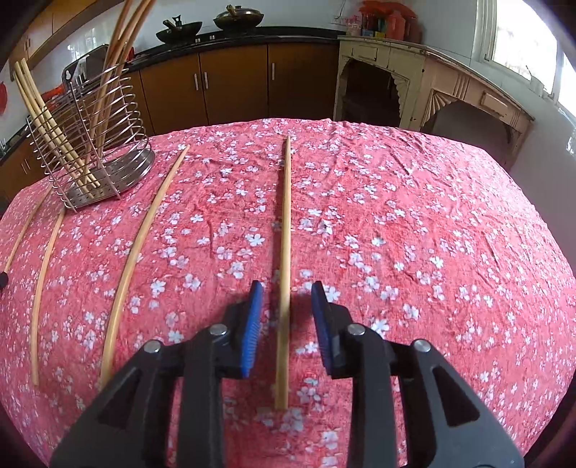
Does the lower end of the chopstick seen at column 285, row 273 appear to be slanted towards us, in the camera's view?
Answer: Yes
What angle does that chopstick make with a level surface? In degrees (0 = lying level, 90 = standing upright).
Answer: 1 degree
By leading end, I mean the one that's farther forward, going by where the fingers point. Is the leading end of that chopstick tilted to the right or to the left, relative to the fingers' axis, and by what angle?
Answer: Right by 1 degree
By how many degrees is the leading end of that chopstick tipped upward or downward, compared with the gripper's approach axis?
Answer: Up by 36 degrees
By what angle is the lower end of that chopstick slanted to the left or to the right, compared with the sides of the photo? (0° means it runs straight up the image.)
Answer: Left by 1 degree
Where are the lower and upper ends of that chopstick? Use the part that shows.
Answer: column 281, row 409 and column 288, row 135
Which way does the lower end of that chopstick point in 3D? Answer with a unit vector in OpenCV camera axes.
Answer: (-0.01, 0.78, -0.63)
